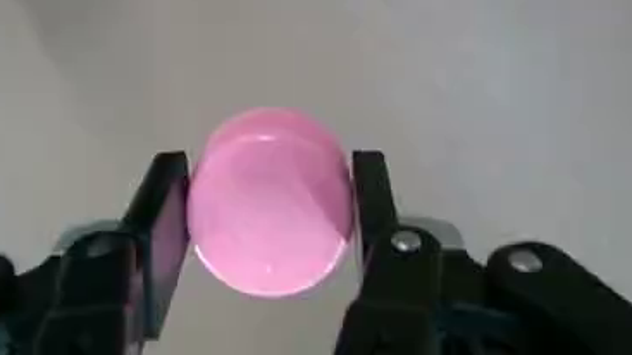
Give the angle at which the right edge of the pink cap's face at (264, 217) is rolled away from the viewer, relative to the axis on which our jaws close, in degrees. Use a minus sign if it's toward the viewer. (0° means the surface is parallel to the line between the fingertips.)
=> 3
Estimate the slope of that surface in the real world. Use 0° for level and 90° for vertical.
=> 11°
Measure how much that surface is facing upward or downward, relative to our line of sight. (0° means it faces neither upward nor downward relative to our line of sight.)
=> Downward by 22°
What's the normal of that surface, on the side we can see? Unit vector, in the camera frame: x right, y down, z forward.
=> (0.05, 0.32, -0.94)
